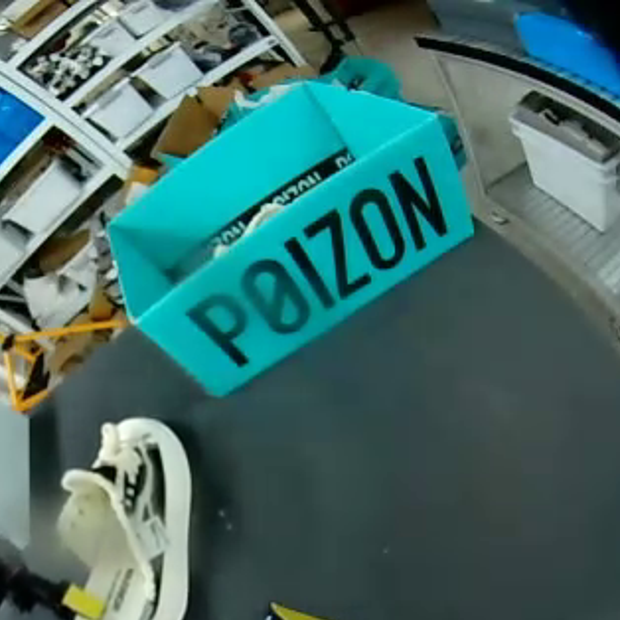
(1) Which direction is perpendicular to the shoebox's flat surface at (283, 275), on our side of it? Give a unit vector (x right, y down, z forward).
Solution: (0.39, 0.54, -0.75)
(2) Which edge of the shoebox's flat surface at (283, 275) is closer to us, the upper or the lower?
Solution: Upper.
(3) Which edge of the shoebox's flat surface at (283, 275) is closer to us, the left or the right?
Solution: Left.
